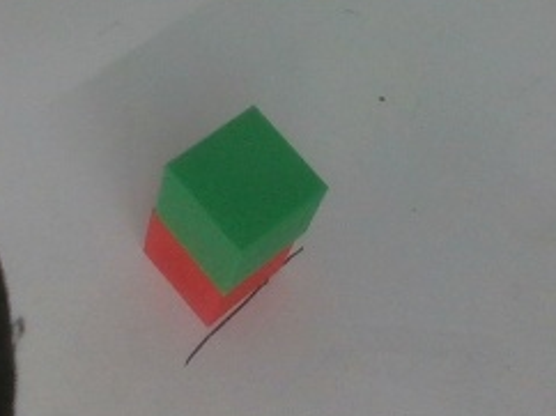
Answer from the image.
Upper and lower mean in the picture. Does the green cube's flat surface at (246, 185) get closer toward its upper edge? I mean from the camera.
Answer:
no
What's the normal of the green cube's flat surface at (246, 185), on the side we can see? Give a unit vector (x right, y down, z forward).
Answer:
(0.14, -0.37, -0.92)
